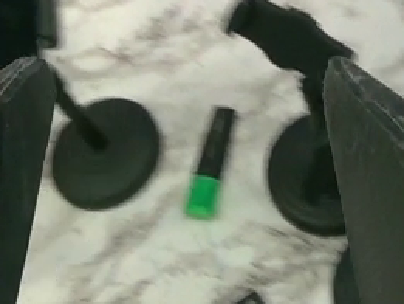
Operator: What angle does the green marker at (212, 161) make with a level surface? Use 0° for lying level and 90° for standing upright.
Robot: 2 degrees
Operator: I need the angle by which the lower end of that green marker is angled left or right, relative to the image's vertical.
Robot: left by 15 degrees
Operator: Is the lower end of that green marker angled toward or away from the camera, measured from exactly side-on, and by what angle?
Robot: toward by 23 degrees
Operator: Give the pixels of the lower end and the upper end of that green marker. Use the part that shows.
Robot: (197, 218) and (226, 107)
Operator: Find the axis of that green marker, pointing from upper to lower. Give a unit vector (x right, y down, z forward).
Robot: (-0.25, 0.88, -0.40)
